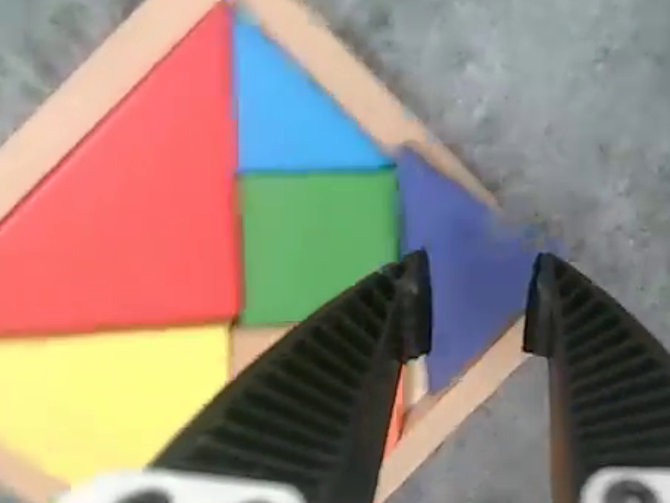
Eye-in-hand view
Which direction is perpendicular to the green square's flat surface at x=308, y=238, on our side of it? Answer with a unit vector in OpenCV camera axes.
[0.07, 0.35, -0.93]
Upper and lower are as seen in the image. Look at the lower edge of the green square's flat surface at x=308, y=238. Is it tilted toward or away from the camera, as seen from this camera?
Away
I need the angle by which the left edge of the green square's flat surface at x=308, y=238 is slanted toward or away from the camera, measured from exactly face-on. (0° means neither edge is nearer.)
2 deg toward
